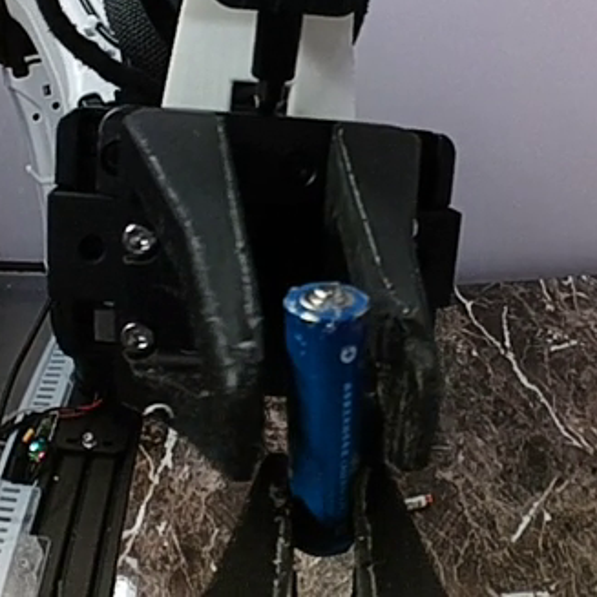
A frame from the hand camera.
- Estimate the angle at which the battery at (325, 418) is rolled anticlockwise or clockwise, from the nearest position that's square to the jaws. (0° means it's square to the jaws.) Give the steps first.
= Ends: upper (327, 283); lower (324, 554)
Axis, lower to upper (right, down, forward): x=-0.01, y=-0.92, z=-0.38
Fingers: x=0.03, y=-0.62, z=0.79
Result: 1° clockwise
